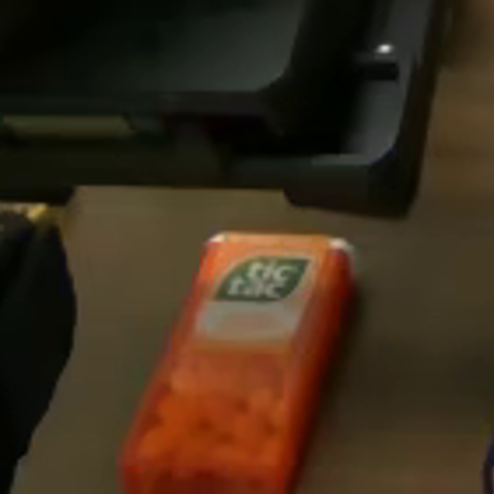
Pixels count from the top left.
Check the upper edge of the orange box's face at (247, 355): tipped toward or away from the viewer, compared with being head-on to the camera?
Away
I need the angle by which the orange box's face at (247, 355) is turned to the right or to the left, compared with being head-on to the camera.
13° left
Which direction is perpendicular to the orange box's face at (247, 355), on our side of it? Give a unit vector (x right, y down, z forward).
[-0.17, -0.67, -0.73]
